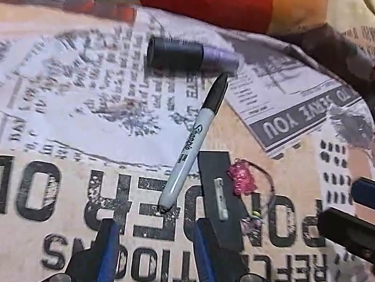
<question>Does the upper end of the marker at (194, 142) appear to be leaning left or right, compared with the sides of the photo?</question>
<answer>Right.</answer>
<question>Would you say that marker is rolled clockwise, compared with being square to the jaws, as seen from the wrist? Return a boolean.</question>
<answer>True</answer>
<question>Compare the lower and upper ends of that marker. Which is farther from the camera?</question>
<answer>Upper.</answer>
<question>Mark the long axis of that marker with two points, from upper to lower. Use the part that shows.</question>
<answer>(225, 73) and (161, 211)</answer>
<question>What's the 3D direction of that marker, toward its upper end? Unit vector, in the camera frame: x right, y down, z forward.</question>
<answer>x=0.36, y=-0.75, z=0.55</answer>
